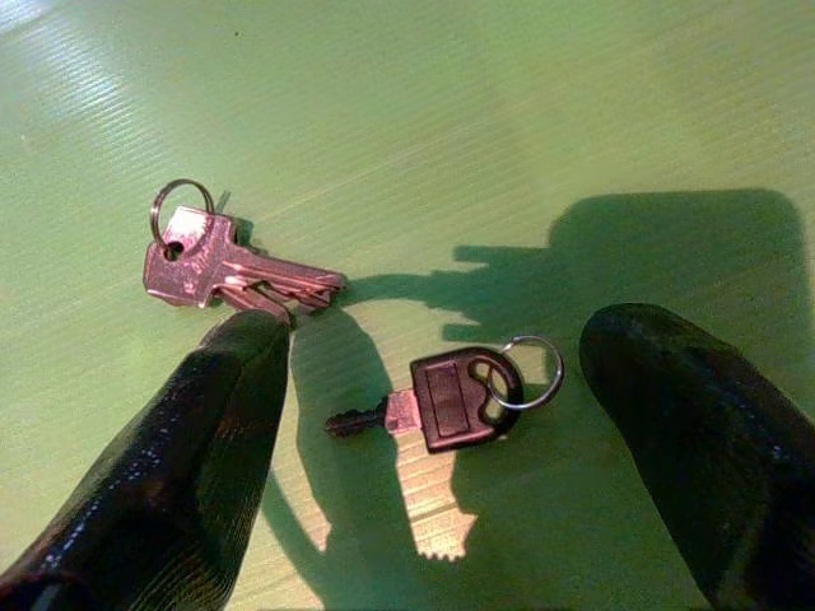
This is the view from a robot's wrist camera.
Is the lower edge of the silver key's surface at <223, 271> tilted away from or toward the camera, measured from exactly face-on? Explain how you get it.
Normal (right, down, forward): (-0.11, -0.14, -0.98)
Result: toward
